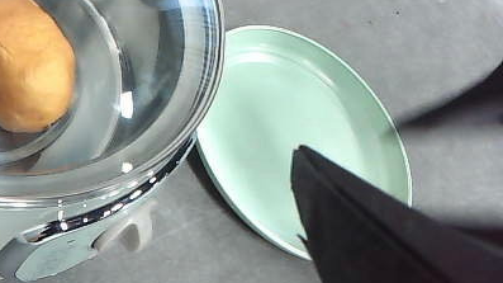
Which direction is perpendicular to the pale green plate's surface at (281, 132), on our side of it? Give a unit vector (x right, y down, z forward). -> (0.54, -0.43, -0.72)
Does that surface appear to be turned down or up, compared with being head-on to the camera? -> Up.
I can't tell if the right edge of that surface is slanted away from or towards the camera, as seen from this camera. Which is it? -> Away.
